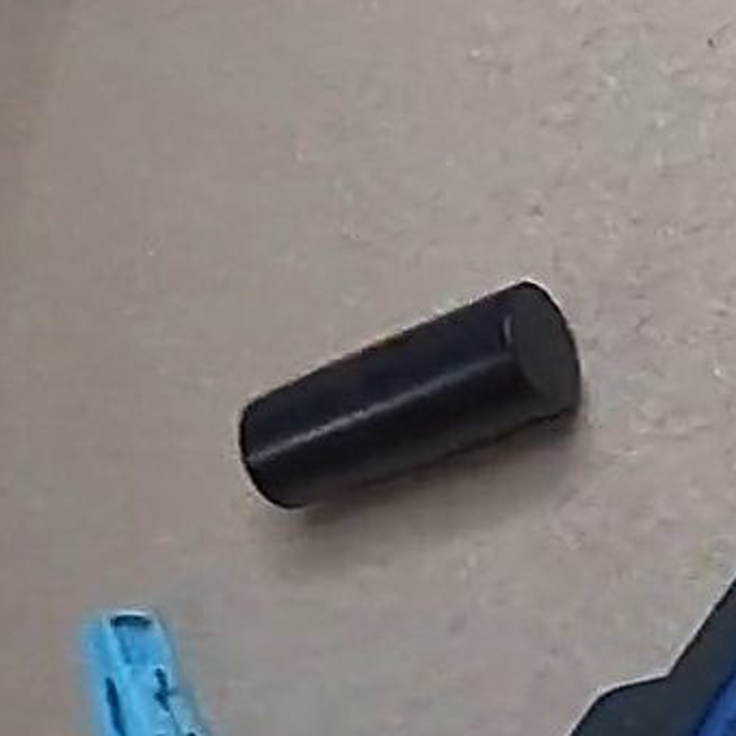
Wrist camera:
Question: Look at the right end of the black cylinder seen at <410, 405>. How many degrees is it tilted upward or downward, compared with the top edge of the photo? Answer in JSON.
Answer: {"direction": "up", "degrees": 22}

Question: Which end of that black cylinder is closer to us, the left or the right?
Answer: Right

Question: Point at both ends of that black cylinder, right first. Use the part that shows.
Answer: <576, 340> and <246, 471>

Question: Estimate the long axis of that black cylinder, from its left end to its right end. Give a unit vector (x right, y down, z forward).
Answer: x=0.74, y=-0.30, z=-0.60

